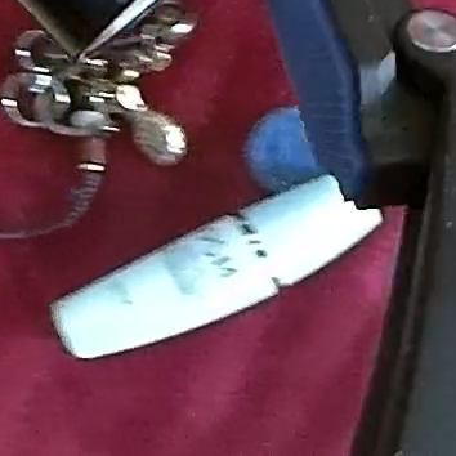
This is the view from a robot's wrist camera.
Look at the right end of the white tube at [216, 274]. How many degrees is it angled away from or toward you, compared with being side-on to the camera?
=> toward me by 4°
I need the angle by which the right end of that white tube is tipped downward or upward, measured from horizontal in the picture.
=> upward by 26°
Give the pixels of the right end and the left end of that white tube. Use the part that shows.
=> [365, 192] and [60, 341]
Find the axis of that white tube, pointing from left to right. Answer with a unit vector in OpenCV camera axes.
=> [0.88, -0.48, -0.02]
